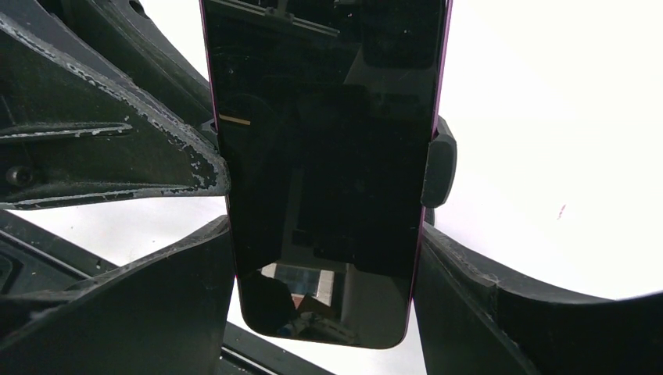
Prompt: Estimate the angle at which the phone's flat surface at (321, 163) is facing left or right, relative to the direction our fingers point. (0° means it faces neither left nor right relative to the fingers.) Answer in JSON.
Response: {"direction": "left", "degrees": 6}

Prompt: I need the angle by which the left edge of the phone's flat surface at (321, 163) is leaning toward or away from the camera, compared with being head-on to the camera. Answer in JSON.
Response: {"direction": "away", "degrees": 7}

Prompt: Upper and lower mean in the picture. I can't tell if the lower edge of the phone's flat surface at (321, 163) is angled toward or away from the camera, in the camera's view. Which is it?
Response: away

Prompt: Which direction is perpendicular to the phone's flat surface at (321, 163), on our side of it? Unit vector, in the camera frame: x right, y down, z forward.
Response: [-0.08, 0.41, -0.91]

